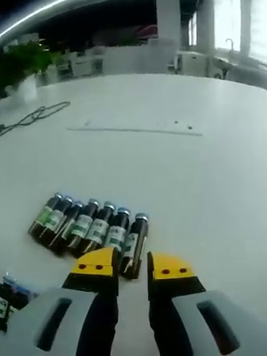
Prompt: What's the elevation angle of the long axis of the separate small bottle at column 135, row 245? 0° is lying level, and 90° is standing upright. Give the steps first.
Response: Ends: lower column 127, row 278; upper column 142, row 213
Axis, upper to lower (right, down, forward): x=-0.22, y=0.72, z=-0.66
Up: x=-0.08, y=-0.70, z=-0.71
Result: 0 degrees

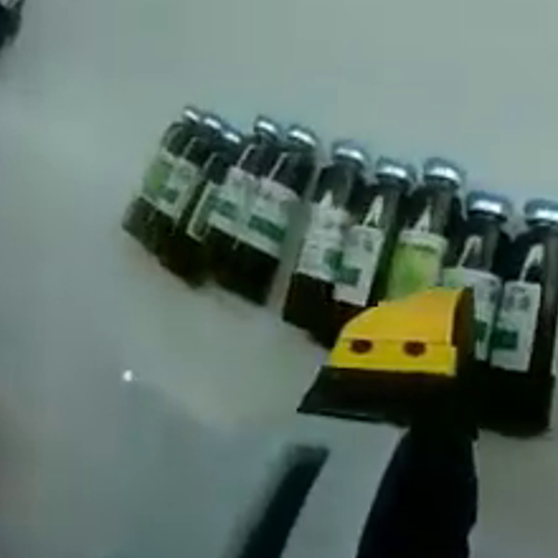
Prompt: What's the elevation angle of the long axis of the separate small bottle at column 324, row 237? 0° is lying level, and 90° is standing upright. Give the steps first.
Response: Ends: upper column 352, row 142; lower column 300, row 333
Axis, lower to upper (right, down, forward): x=0.30, y=-0.95, z=0.07
Up: x=-0.61, y=-0.25, z=-0.75
Result: 0 degrees

